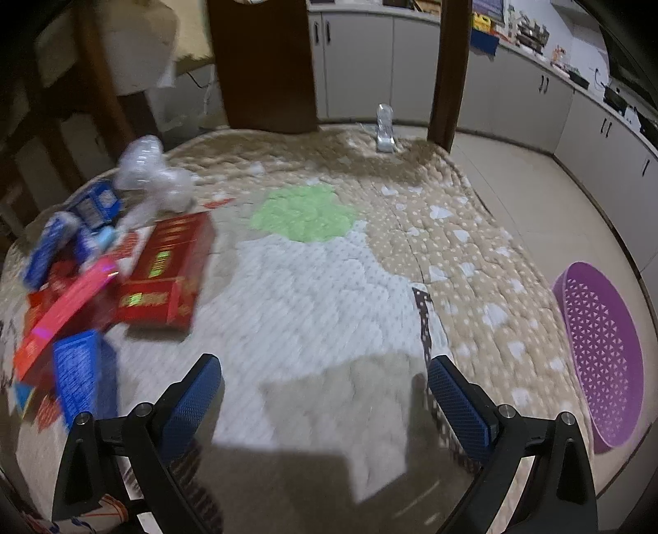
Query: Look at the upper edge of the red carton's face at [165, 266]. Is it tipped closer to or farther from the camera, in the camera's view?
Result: Farther from the camera.
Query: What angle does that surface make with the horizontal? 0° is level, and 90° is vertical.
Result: 3 degrees.
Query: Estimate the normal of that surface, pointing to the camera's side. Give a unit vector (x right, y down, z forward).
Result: (-0.01, -0.59, -0.81)
